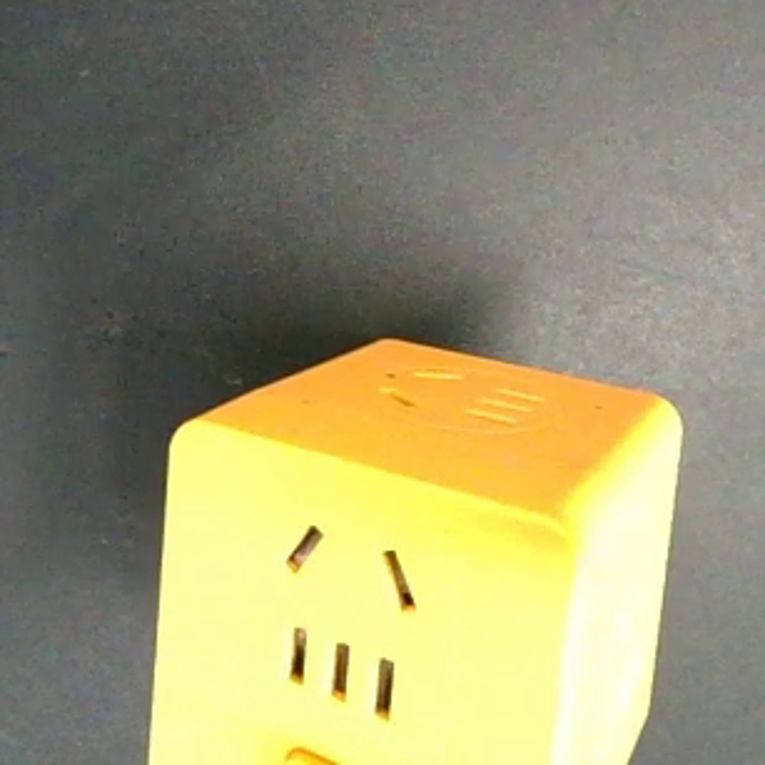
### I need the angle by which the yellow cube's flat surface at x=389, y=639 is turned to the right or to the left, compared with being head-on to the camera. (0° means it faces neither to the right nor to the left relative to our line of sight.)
left by 25 degrees

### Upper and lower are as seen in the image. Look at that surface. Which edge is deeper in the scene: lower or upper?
lower

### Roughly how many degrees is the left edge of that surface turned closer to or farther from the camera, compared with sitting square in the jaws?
farther by 20 degrees

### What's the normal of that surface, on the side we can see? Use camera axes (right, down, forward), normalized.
x=-0.40, y=0.20, z=-0.90

